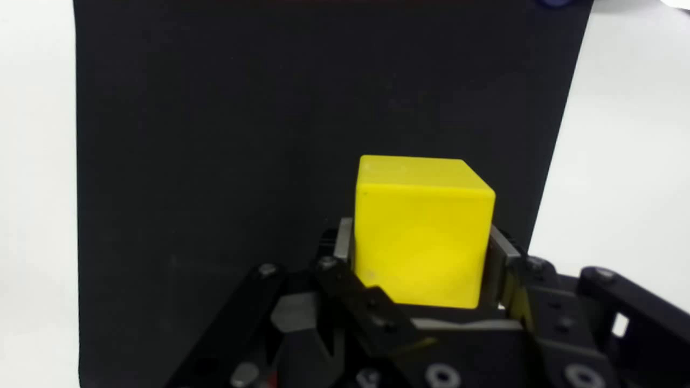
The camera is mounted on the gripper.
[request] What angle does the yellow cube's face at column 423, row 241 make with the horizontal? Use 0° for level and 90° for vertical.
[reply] 9 degrees.
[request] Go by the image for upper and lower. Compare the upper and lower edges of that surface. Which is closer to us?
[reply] Upper.
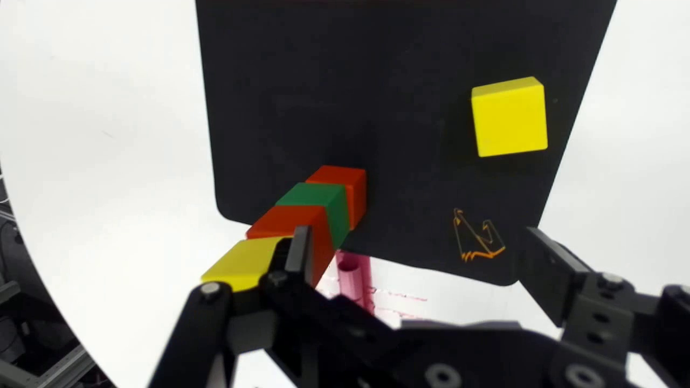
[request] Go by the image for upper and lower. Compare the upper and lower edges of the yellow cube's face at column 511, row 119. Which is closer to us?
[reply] Upper.
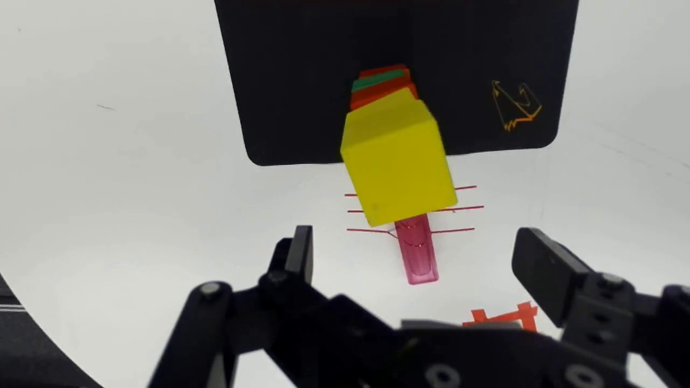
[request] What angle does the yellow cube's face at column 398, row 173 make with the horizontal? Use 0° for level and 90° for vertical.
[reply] 3 degrees.
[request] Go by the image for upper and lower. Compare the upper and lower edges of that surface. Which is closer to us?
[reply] Upper.
